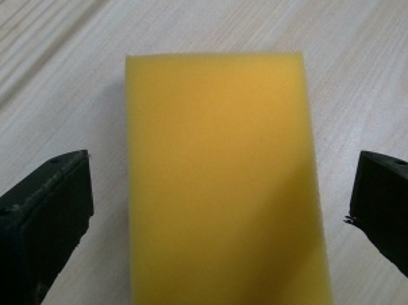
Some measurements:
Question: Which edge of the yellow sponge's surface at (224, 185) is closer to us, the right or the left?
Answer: the left edge

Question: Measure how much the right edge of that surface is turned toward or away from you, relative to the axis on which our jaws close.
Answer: away from me by 3°

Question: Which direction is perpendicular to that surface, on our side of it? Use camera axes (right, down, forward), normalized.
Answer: [0.08, -0.11, -0.99]

